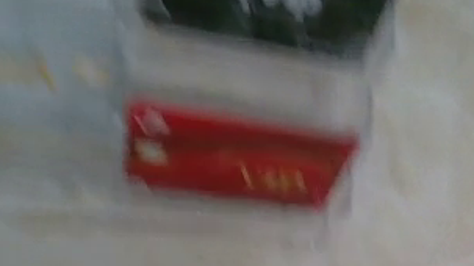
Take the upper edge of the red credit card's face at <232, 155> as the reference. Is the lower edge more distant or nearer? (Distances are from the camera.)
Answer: More distant.
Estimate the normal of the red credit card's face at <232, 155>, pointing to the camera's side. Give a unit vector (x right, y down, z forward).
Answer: (-0.02, 0.77, -0.64)
